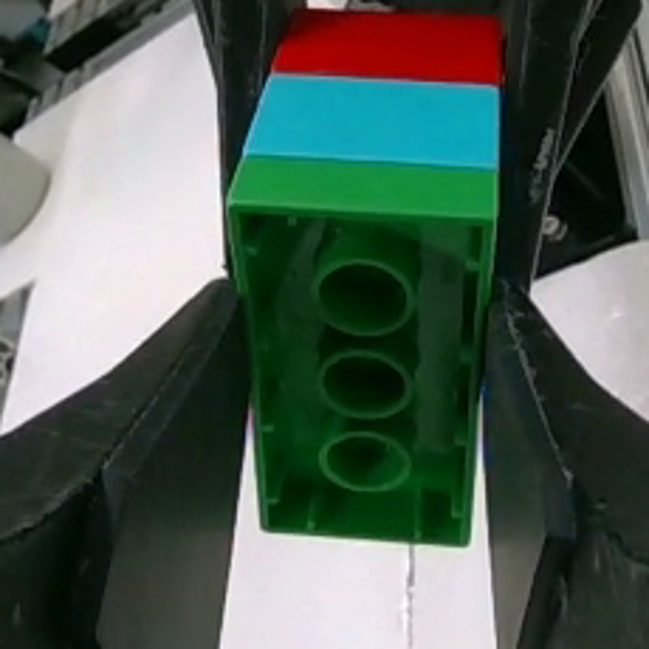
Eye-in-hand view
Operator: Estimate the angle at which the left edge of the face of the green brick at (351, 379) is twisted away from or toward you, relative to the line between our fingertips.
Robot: Away from me by 4°
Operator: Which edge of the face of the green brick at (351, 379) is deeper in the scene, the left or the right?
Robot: The left edge
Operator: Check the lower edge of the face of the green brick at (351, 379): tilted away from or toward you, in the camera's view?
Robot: Away from me
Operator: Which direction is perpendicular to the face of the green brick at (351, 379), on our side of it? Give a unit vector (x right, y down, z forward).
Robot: x=-0.13, y=0.68, z=-0.72
